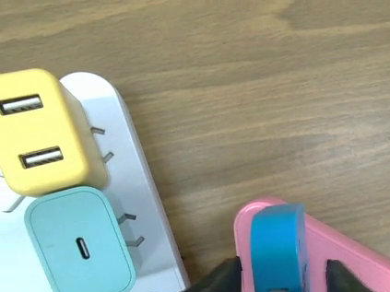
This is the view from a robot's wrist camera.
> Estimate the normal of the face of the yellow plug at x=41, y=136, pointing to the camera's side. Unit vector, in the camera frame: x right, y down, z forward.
[0.03, -0.16, -0.99]
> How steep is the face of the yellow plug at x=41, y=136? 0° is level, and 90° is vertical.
10°
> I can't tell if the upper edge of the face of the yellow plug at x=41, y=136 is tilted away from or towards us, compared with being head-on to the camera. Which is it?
away from us
